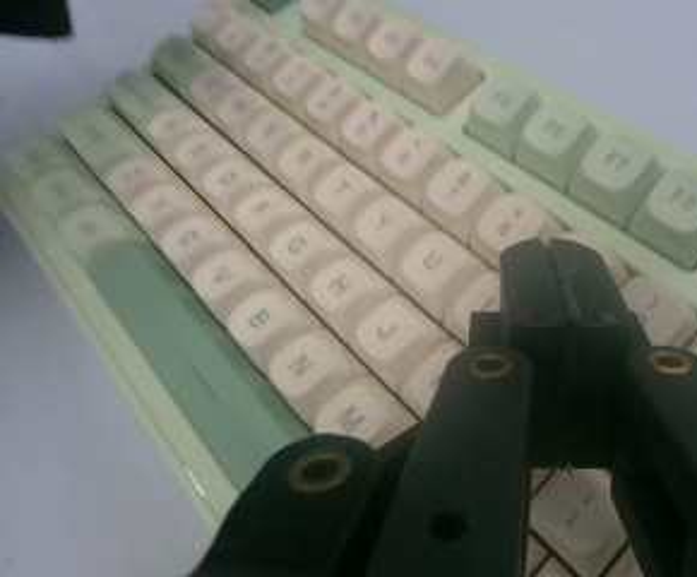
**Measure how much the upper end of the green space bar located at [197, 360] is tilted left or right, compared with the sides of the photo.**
37° left

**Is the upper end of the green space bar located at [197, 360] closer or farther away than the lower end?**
Farther away

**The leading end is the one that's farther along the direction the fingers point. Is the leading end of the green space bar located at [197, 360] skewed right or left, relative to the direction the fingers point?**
Left

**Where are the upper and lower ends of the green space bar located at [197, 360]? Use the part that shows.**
[113, 247] and [275, 463]

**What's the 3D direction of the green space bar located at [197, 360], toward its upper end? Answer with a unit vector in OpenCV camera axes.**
(-0.56, -0.56, 0.60)

